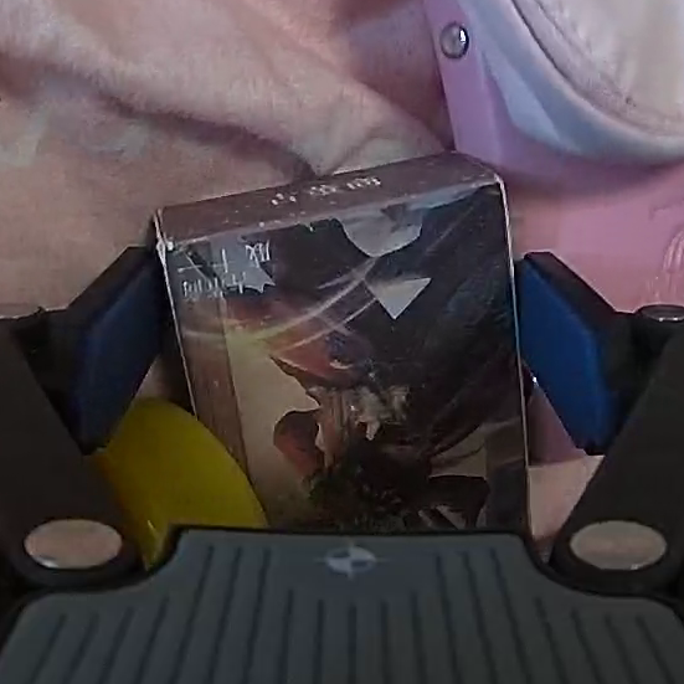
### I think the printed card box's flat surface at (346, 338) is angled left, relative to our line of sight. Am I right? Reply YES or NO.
NO

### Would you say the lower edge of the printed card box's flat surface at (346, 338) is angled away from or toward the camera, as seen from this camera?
Away from the camera.

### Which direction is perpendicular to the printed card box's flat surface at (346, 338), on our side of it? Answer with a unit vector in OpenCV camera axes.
[0.25, 0.36, -0.90]

